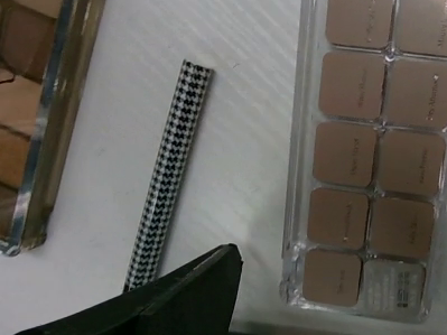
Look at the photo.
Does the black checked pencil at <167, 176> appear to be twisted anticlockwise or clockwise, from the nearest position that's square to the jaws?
clockwise
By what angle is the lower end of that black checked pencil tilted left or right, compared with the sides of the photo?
left by 15 degrees
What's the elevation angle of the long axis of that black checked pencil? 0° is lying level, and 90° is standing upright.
0 degrees
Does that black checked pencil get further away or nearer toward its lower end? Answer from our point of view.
further away
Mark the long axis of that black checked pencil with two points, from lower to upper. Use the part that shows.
<136, 292> and <197, 64>
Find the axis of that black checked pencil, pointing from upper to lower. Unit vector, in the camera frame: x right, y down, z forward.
(-0.28, 0.92, 0.29)
